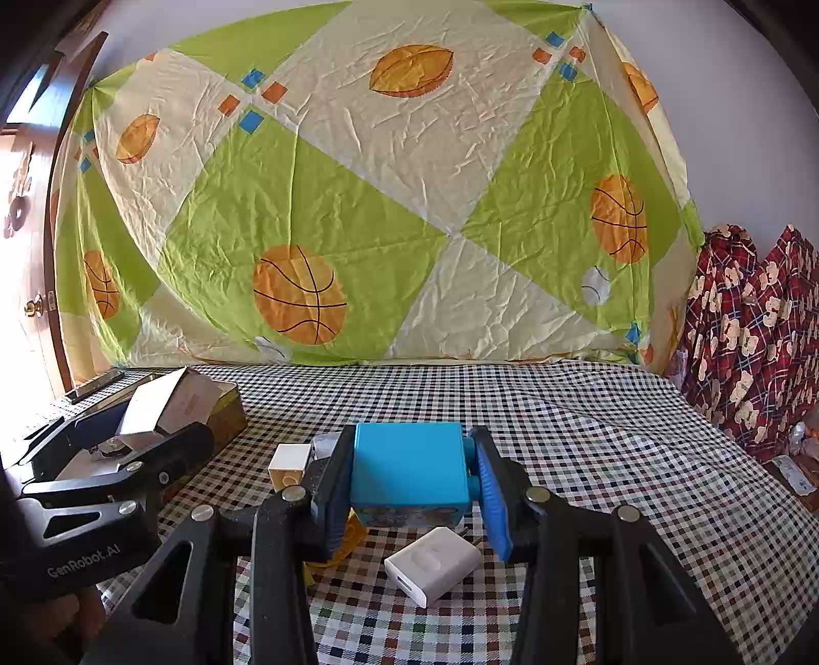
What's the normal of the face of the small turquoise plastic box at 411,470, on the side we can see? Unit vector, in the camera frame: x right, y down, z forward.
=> x=-0.01, y=-0.77, z=-0.63
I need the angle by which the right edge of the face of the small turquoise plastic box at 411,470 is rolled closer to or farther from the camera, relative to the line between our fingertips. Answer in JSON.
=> {"direction": "none", "degrees": 0}
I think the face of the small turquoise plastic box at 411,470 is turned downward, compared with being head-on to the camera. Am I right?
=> no
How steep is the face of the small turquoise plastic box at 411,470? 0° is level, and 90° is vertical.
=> 25 degrees
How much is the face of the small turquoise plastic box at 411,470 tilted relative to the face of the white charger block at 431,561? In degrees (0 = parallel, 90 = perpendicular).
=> 26 degrees
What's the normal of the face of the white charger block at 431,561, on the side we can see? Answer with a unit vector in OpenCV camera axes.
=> x=-0.01, y=-0.97, z=-0.22
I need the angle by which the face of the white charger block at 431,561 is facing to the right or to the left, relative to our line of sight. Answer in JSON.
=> {"direction": "right", "degrees": 2}
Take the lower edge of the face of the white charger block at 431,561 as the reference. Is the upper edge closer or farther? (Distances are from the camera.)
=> farther
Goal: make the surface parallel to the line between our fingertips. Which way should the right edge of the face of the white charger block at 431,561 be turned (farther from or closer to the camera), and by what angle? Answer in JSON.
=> {"turn": "none", "degrees": 0}
